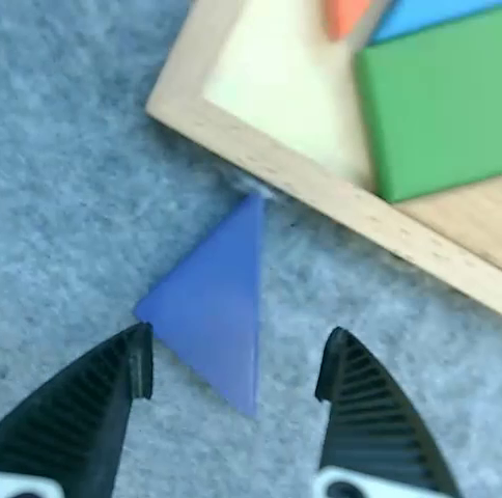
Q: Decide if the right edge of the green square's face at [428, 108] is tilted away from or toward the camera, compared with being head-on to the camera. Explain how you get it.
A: Normal (right, down, forward): (0.08, 0.32, -0.94)
Result: Away from the camera
